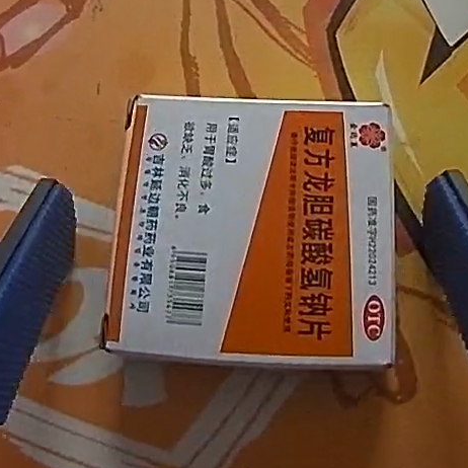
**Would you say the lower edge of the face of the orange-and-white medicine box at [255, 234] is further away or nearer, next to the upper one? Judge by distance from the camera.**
nearer

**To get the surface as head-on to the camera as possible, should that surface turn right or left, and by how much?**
turn it right by 3 degrees

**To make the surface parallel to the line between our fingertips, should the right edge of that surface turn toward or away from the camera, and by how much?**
turn it away from the camera by 4 degrees

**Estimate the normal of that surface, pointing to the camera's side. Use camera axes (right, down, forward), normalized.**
[-0.08, -0.20, -0.98]

